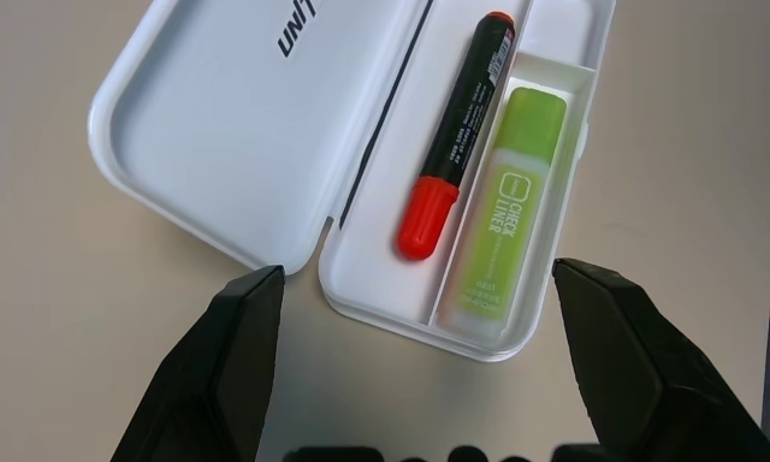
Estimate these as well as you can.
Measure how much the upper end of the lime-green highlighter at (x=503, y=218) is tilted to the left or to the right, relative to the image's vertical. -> 16° right
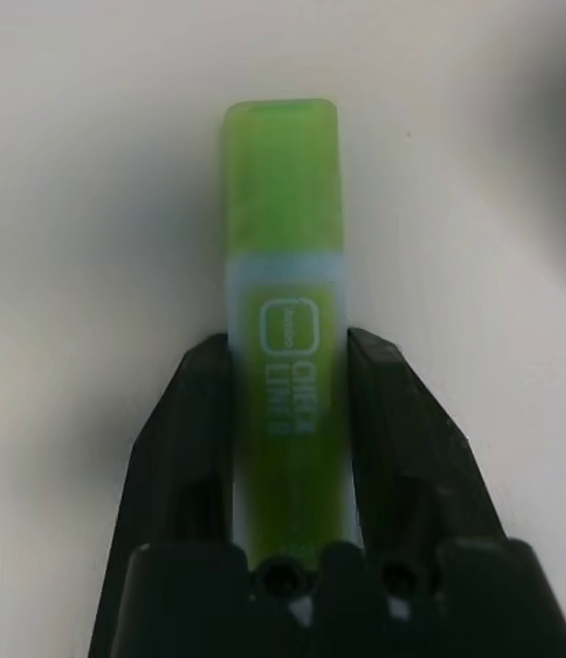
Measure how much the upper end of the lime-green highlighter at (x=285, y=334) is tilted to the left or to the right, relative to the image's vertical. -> 1° left
